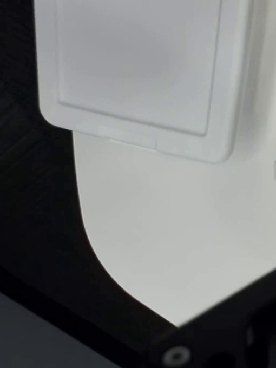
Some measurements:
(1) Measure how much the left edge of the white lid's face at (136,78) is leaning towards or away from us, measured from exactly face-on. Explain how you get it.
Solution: Normal (right, down, forward): [-0.58, 0.27, -0.77]
Result: 36° away
